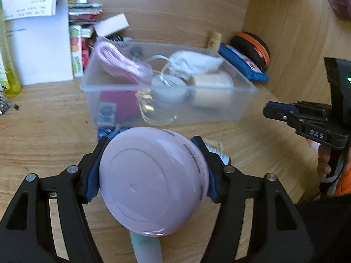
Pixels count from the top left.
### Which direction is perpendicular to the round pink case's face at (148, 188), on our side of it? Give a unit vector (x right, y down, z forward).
[-0.26, -0.03, -0.96]

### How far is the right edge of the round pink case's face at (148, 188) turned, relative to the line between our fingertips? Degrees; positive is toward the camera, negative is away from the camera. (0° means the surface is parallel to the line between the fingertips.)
25

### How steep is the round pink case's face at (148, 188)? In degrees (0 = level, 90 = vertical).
48°

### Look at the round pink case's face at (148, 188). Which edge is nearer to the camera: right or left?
the right edge

